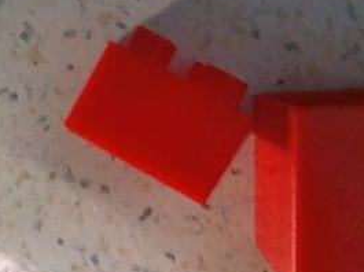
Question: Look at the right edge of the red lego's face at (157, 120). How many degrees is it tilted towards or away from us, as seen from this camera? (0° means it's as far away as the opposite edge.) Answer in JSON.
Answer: {"direction": "away", "degrees": 3}

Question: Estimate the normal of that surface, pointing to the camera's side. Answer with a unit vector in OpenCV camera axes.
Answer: x=0.10, y=0.12, z=-0.99

